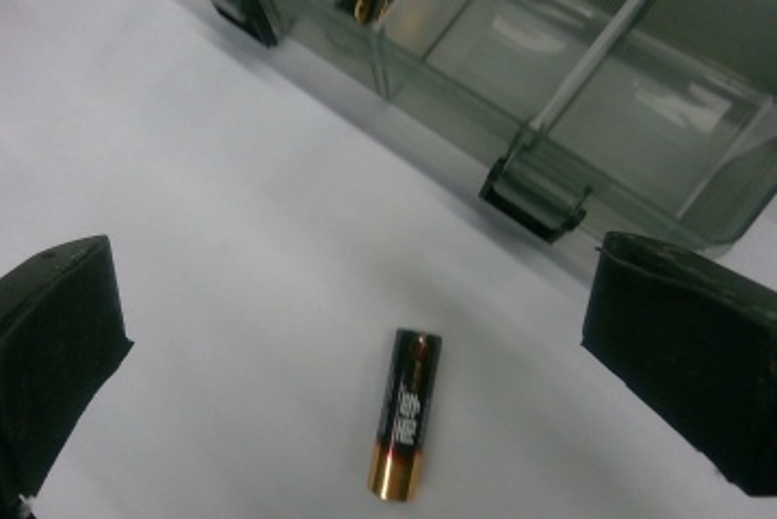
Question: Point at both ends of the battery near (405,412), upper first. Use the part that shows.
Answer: (421,331) and (389,501)

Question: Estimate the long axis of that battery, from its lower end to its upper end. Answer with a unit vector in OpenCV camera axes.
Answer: x=0.19, y=-0.98, z=0.10

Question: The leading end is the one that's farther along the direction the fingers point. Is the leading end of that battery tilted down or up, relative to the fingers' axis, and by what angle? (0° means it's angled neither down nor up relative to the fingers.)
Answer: up by 69 deg

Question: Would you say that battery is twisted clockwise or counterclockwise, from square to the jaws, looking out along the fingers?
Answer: clockwise

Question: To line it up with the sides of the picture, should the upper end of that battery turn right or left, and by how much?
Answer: turn it left by 11 deg

